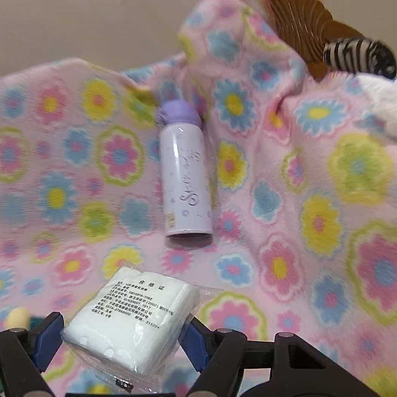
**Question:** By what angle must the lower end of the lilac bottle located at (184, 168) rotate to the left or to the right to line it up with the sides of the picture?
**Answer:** Turn it 3° left

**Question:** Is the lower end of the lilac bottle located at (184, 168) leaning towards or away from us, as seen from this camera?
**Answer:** Towards

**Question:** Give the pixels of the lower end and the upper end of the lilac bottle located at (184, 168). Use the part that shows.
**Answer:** (187, 236) and (179, 99)

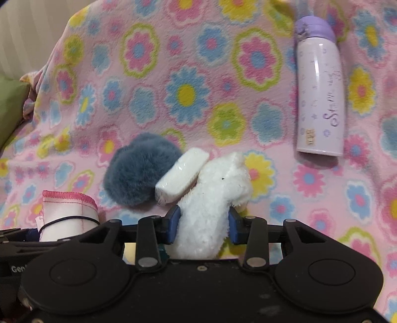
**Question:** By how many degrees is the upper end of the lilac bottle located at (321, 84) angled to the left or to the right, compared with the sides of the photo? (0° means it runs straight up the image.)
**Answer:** 3° left

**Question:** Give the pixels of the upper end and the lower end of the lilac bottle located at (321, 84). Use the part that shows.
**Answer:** (311, 15) and (319, 154)

